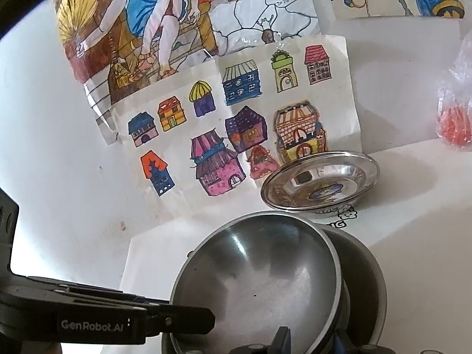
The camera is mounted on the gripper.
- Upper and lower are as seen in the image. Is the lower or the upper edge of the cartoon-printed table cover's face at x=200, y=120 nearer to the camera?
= The upper edge.
